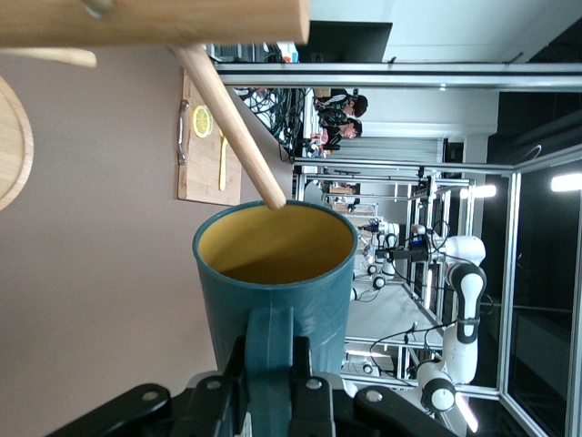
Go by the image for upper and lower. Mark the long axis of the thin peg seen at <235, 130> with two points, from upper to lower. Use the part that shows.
<184, 41> and <280, 208>

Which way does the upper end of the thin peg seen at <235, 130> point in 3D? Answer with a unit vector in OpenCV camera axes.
[-0.38, -0.68, -0.62]

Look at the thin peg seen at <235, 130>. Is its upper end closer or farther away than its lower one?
closer

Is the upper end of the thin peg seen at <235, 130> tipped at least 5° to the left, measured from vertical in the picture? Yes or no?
yes

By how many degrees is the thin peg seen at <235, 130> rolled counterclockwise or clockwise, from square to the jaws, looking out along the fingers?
CCW by 26°

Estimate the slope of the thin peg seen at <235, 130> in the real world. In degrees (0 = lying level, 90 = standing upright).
18°

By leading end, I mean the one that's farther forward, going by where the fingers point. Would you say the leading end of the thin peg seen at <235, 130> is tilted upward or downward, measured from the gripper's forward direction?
down

